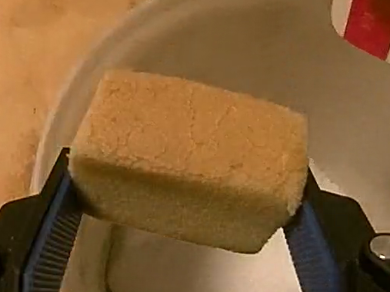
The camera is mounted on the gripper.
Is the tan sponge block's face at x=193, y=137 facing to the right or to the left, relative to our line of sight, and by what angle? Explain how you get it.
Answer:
Normal (right, down, forward): [0.07, -0.51, -0.85]
Result: to the right by 5 deg
